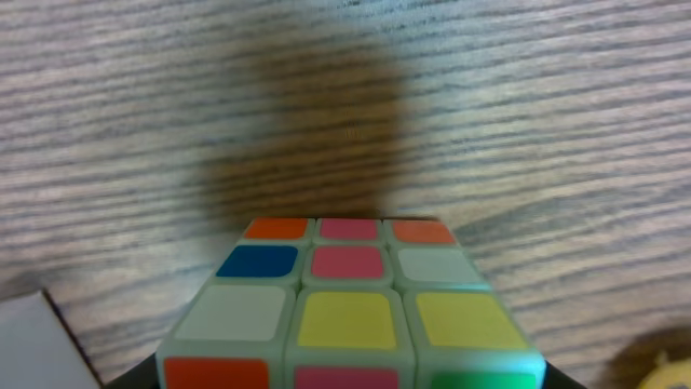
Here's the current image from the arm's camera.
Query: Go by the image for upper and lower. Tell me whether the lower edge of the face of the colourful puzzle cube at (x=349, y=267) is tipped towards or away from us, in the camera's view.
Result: towards us
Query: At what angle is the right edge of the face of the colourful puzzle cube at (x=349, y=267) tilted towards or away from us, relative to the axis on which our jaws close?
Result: 1° away from us
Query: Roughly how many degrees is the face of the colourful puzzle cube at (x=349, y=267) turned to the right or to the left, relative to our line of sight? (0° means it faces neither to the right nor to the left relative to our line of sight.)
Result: 3° to the right
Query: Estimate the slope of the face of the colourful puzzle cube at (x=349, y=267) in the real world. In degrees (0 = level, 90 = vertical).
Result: 89°
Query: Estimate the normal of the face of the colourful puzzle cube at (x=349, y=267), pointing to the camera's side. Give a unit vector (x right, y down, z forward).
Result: [0.02, -0.94, -0.33]
